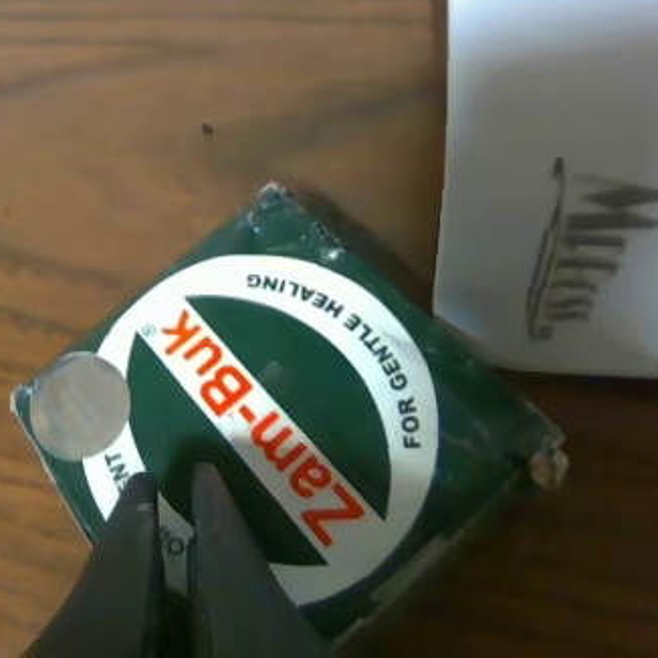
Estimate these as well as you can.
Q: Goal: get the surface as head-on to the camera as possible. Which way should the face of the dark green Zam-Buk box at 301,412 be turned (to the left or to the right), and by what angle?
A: Turn it right by 7°
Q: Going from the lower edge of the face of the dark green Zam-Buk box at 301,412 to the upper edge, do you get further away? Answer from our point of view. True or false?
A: True
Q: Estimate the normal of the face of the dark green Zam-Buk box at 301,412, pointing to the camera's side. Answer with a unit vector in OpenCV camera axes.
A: x=-0.08, y=-0.33, z=-0.94
